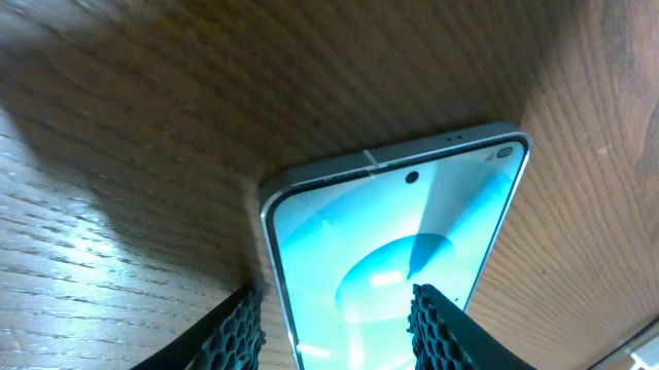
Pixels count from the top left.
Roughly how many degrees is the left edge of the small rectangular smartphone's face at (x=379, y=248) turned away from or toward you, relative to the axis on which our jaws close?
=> 20 degrees toward me
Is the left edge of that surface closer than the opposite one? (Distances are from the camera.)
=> Yep
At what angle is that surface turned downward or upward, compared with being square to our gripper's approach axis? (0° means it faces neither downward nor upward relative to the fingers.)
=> 12 degrees downward
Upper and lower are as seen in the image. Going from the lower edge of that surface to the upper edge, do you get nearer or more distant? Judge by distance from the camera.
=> Nearer
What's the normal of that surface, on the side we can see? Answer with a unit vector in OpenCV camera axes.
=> (0.33, 0.58, -0.75)
